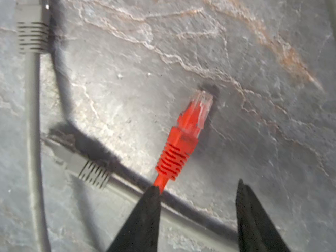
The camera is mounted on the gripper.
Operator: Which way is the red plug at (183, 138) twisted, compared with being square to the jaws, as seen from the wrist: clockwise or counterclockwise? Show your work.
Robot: Ends: upper (205, 91); lower (157, 190)
Axis, lower to upper (right, down, forward): [0.47, -0.88, -0.07]
Fingers: [0.09, -0.64, 0.76]
Result: Clockwise.
